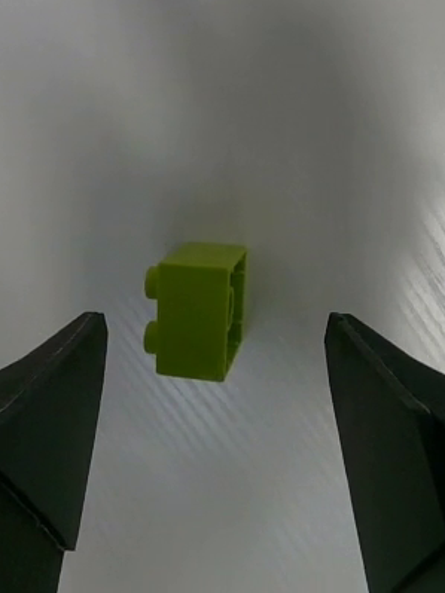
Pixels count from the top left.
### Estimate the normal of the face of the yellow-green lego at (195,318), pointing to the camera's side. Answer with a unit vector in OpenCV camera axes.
[-0.13, 0.18, -0.97]

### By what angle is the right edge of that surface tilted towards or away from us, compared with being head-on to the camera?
10° towards us

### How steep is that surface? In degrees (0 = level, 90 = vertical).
5°

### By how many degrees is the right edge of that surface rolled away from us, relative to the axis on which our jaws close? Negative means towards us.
-7

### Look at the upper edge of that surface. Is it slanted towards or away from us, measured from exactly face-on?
Towards us

